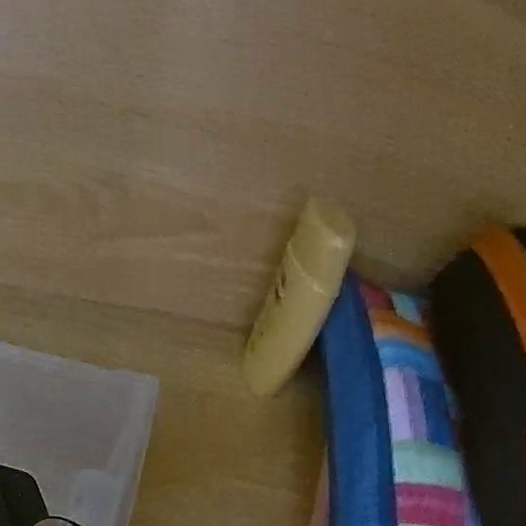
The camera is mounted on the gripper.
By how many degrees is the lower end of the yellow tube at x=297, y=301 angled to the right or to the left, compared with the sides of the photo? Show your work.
Ends: lower x=251, y=392; upper x=337, y=207
Result: 25 degrees to the left
